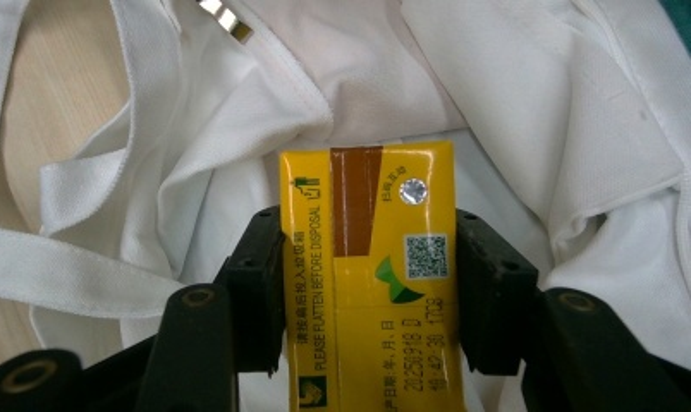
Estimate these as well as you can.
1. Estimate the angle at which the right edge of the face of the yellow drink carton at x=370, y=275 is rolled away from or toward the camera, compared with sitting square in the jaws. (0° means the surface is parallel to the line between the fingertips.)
Away from the camera by 1 degree.
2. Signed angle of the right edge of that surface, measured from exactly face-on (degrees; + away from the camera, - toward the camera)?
8
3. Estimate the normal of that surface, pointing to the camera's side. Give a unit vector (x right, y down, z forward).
x=0.07, y=-0.02, z=-1.00
